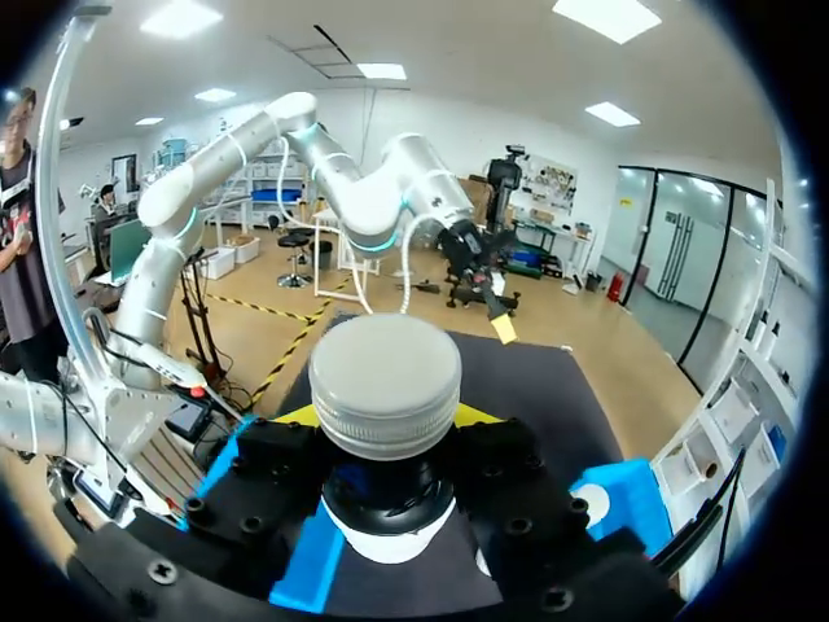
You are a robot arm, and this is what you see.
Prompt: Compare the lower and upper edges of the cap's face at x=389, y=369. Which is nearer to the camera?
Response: the lower edge

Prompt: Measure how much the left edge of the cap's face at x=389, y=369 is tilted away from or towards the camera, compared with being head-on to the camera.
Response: towards the camera by 1 degree

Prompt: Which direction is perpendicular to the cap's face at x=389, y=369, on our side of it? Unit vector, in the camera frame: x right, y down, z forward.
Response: (0.07, -0.76, -0.65)

